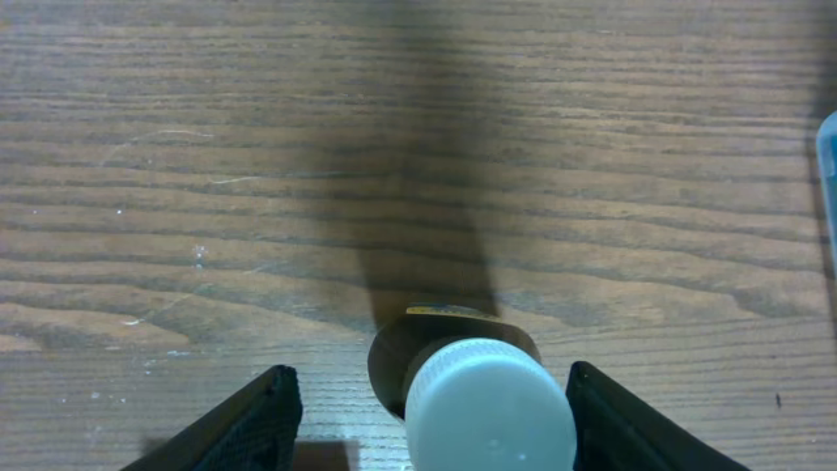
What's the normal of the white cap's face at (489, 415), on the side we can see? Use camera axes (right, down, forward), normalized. (0.03, -0.14, -0.99)
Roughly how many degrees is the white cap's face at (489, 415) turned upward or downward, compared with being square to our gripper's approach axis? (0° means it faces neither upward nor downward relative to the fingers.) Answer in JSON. {"direction": "up", "degrees": 34}
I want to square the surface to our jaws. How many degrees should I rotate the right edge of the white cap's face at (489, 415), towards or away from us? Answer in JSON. {"turn": "towards", "degrees": 2}
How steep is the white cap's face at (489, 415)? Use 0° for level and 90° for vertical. 3°
